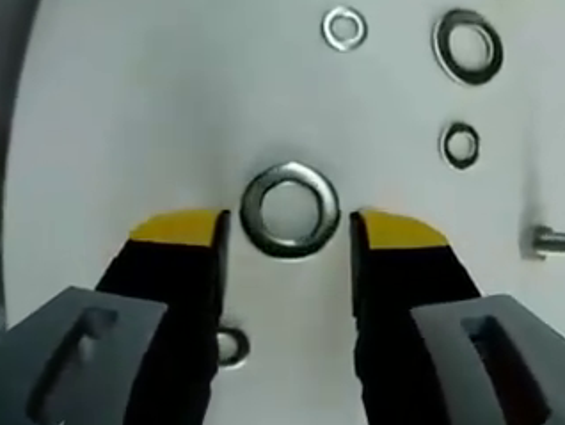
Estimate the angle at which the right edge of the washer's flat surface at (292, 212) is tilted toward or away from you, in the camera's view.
away by 3 deg
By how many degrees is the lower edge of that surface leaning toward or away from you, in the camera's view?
away by 3 deg
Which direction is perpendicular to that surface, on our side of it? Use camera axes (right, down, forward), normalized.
(0.03, 0.05, -1.00)
